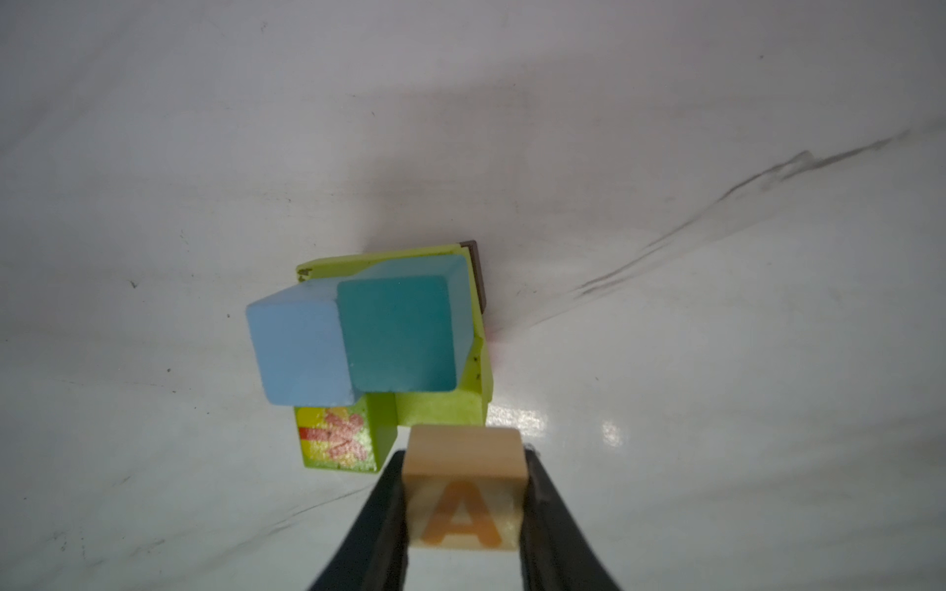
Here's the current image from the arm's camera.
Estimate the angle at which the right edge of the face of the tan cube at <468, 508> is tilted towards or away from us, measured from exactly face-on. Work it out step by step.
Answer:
Normal (right, down, forward): x=0.03, y=0.35, z=-0.94
Result: 1 degree away
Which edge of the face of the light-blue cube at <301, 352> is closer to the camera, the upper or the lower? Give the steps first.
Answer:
Normal (right, down, forward): x=-0.16, y=0.28, z=-0.95
Result: upper
